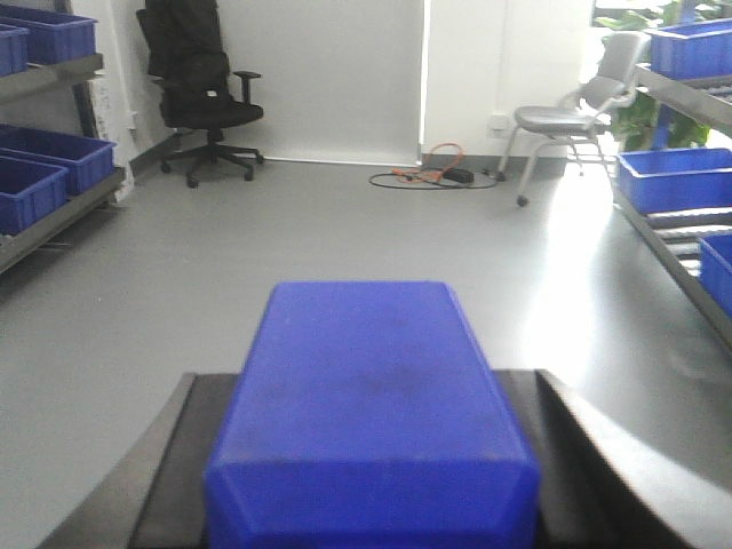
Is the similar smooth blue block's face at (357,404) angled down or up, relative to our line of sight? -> Up.
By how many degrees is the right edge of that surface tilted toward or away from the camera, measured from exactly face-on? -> 3° toward the camera.
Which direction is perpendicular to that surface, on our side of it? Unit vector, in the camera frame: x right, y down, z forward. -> [-0.03, -0.90, -0.44]
